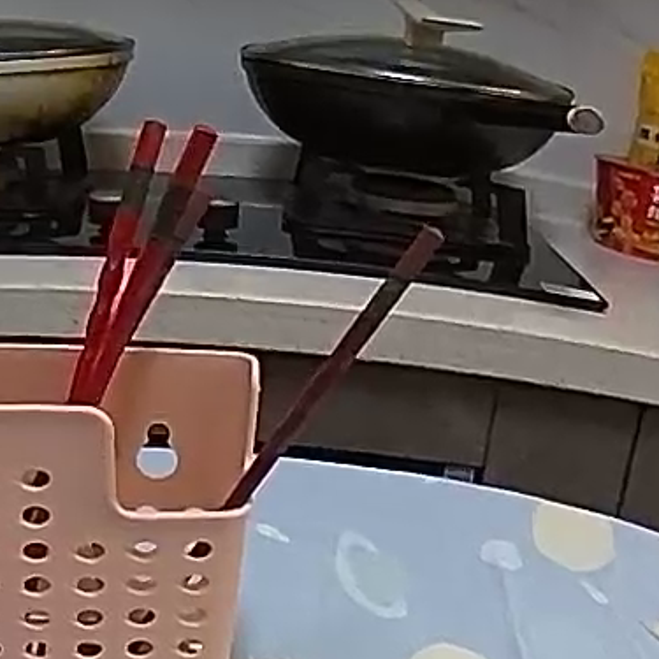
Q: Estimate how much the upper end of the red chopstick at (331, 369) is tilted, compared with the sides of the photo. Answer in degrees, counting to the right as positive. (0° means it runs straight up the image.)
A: 37
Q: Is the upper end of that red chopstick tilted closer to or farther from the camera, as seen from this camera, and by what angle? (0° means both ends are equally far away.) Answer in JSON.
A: {"direction": "closer", "degrees": 8}
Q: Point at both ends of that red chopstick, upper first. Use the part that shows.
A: (438, 228) and (225, 513)
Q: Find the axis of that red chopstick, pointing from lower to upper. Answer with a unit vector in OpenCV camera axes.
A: x=0.58, y=-0.81, z=-0.10
